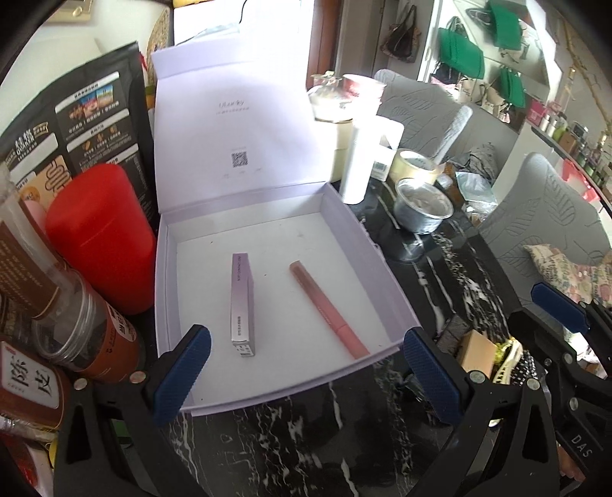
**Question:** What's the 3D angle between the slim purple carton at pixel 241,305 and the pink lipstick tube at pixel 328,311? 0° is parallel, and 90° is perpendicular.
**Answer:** 24°

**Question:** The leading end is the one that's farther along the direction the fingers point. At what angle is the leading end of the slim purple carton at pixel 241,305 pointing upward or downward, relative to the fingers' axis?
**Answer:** 41° upward

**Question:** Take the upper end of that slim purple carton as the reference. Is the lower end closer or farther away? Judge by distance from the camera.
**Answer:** closer

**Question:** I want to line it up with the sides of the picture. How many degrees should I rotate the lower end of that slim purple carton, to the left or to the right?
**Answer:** turn it 2° to the left

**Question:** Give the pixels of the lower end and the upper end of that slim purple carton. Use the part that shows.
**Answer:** 244,357 and 241,253

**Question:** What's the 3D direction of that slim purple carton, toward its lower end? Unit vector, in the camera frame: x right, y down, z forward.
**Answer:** x=0.15, y=0.80, z=-0.58

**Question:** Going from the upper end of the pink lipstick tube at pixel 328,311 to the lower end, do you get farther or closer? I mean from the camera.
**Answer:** closer

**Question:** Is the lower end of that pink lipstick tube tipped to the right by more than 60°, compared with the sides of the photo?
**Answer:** nope

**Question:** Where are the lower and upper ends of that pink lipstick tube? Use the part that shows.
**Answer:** 364,358 and 292,262

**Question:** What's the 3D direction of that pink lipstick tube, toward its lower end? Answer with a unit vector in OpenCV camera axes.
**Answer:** x=0.54, y=0.68, z=-0.49

